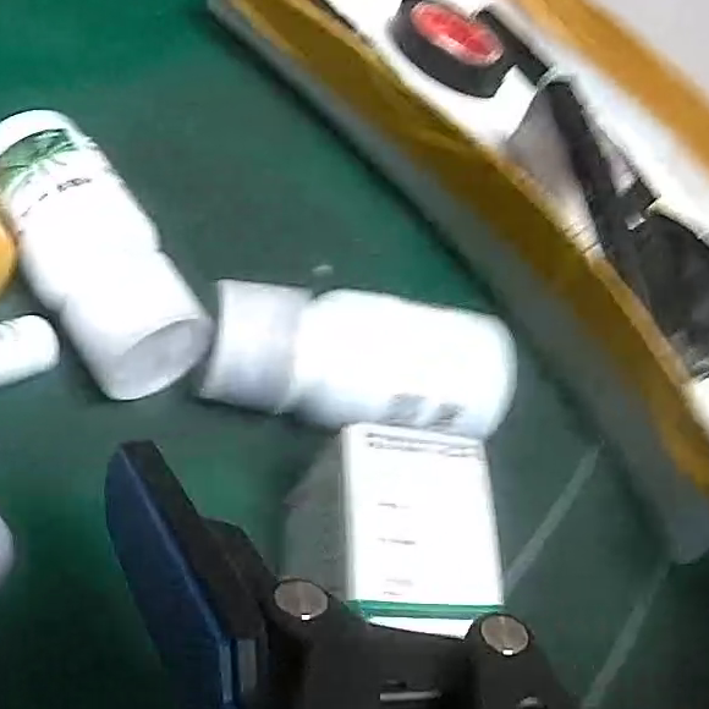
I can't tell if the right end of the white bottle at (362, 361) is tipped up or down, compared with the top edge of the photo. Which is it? Down
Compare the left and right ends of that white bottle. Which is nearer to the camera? The left end
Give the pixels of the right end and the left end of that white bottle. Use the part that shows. (514, 384) and (208, 336)
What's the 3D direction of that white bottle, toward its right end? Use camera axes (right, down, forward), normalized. [0.93, 0.15, 0.32]
